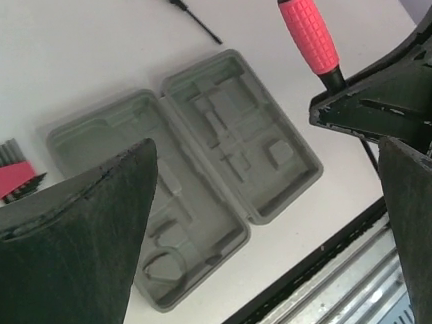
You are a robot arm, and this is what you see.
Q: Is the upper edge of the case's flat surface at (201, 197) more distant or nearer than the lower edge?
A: more distant
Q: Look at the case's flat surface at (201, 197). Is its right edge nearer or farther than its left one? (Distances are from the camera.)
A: farther
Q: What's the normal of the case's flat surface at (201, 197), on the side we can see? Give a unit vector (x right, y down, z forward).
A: (0.31, -0.29, -0.90)
